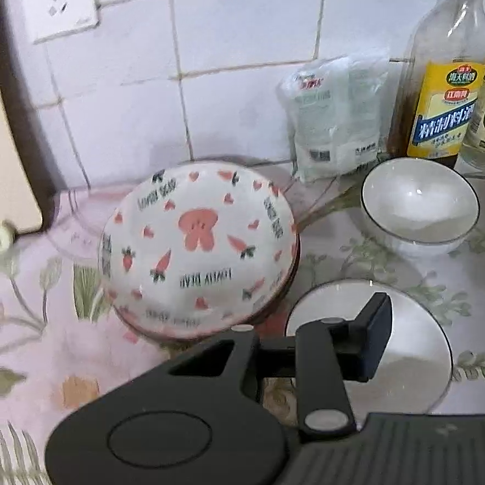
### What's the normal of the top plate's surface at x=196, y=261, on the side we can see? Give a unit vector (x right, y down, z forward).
[-0.12, -0.61, -0.78]

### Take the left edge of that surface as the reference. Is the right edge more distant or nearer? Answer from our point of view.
Nearer.

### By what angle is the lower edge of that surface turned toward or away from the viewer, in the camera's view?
36 degrees toward.

